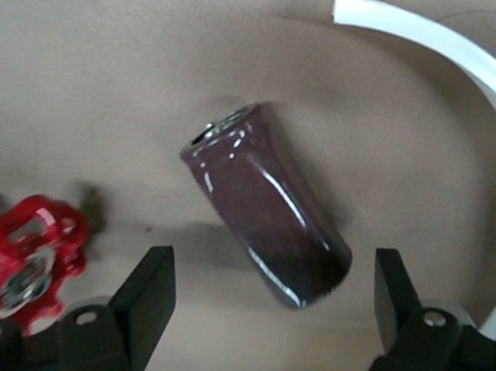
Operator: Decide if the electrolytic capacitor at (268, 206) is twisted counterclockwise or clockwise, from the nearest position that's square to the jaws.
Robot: Counterclockwise.
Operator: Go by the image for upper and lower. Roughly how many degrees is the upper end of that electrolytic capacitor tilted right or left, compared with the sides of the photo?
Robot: Left by 32 degrees.
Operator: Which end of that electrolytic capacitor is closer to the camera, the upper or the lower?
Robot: Upper.
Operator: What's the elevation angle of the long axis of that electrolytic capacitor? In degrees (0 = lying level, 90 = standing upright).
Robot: 2 degrees.
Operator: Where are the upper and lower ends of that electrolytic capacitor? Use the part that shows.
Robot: (214, 120) and (325, 295)
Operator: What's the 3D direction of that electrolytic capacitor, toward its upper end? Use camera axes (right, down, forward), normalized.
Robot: x=-0.53, y=-0.82, z=-0.22
